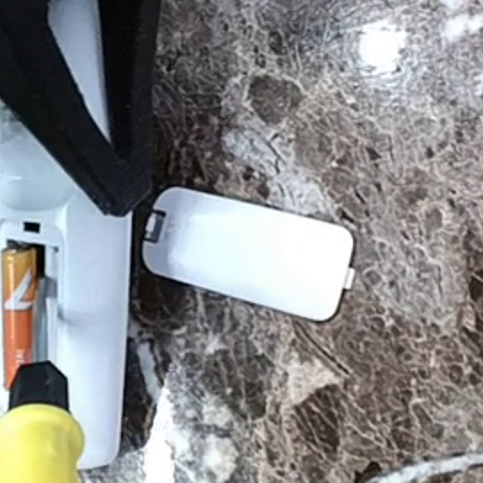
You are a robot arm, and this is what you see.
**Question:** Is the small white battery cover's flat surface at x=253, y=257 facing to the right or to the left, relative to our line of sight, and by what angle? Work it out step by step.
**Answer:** Normal (right, down, forward): [-0.20, -0.14, -0.97]
Result: To the left by 10 degrees

